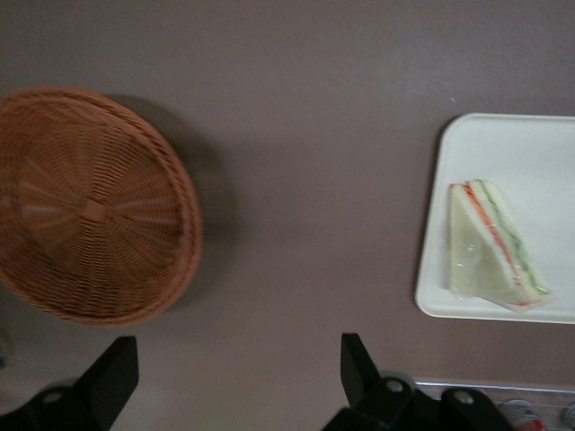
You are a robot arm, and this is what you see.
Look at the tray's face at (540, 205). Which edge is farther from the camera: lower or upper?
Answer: lower
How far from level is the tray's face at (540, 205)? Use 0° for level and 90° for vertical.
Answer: 1°
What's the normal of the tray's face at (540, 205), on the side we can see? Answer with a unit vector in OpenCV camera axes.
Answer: [-0.05, 0.31, -0.95]
